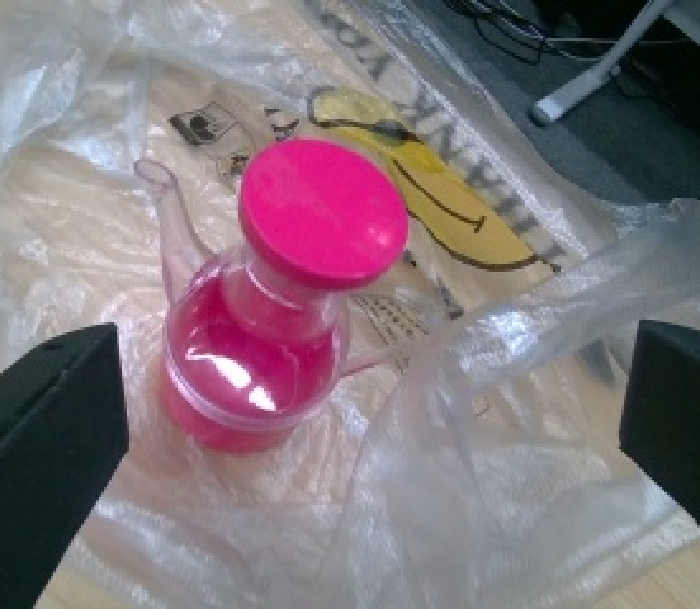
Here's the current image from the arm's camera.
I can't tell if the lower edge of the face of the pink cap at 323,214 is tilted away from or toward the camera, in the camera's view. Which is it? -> Toward.
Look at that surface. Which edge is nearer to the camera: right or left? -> Left.
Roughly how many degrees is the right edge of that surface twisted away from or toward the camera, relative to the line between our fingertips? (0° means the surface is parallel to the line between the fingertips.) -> Away by 16°.
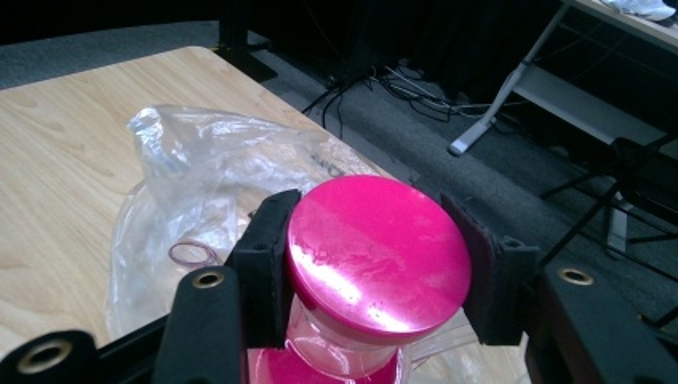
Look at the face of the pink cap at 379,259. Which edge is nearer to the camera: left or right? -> Left.
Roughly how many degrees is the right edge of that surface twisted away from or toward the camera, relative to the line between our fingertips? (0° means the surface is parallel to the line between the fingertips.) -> Away by 7°.
